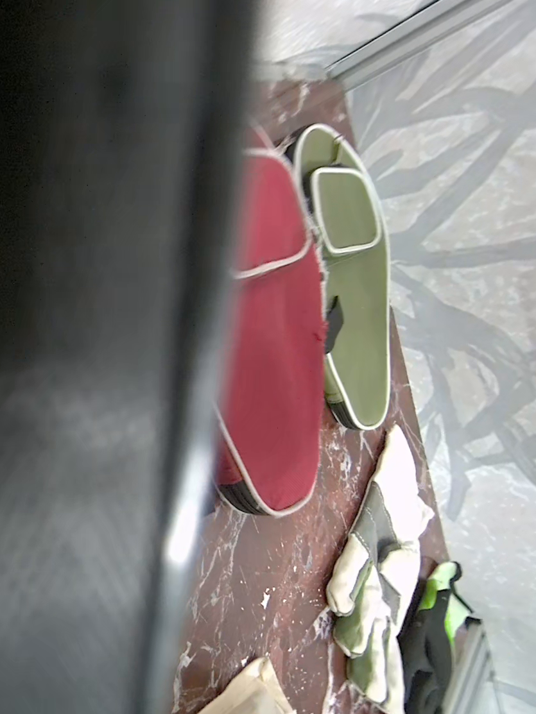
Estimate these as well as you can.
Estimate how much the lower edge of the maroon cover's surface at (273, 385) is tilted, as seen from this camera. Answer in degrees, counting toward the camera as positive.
4

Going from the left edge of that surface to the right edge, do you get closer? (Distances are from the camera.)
no

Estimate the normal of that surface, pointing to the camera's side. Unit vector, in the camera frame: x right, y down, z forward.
(0.79, -0.08, -0.61)

